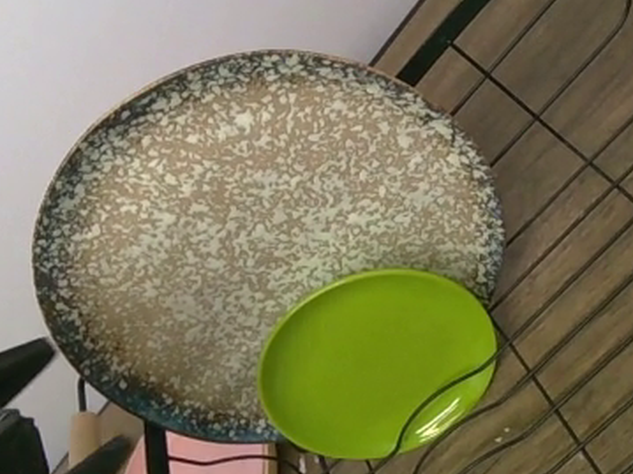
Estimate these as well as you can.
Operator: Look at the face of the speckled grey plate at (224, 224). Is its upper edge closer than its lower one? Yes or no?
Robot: yes
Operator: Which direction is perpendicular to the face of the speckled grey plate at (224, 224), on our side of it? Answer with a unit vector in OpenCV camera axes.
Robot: [0.17, 0.53, -0.83]
